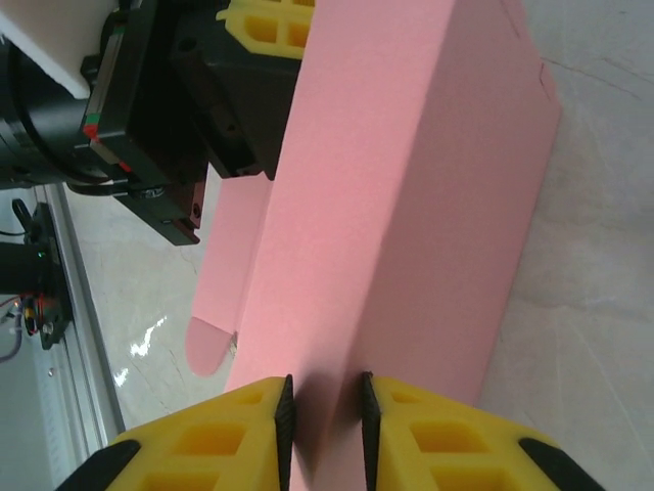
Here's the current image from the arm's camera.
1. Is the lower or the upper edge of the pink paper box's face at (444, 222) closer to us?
Upper
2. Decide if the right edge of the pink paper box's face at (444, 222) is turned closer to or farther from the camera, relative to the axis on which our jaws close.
Farther
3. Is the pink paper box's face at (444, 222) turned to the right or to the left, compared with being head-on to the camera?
Right
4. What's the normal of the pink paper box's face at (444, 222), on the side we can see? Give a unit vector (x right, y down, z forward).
[0.72, 0.25, -0.65]
